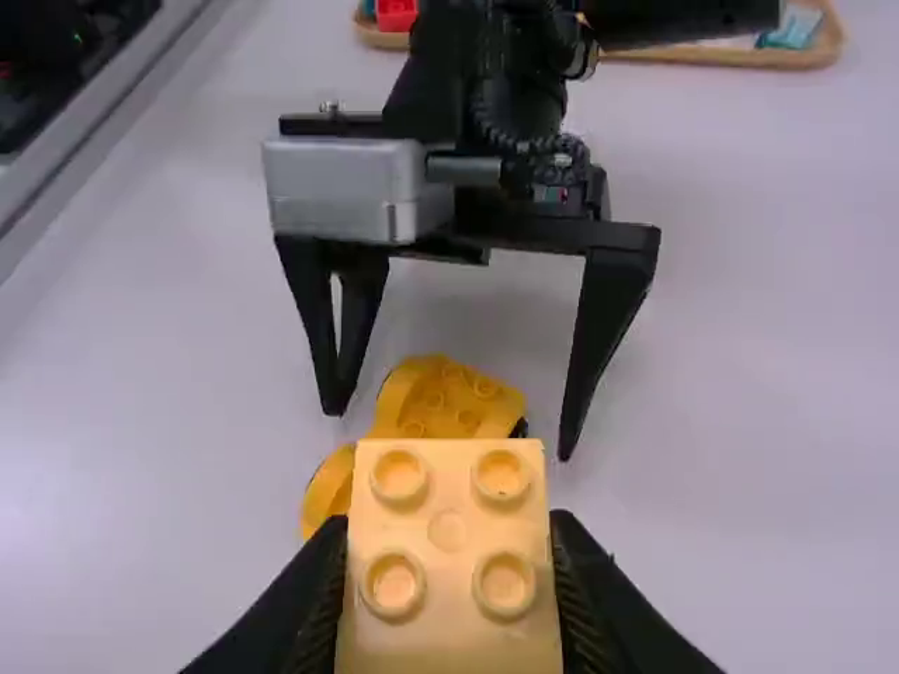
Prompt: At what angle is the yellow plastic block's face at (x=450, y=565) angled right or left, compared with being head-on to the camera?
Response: right by 1 deg

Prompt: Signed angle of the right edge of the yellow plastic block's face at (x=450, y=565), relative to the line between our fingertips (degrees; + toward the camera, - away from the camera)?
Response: -2

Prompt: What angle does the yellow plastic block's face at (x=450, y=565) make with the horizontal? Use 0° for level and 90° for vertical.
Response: 4 deg

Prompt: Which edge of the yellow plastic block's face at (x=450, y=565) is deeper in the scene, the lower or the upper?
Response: upper

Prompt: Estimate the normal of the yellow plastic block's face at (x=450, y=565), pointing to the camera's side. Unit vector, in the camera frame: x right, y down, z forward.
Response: (0.02, -0.56, -0.83)

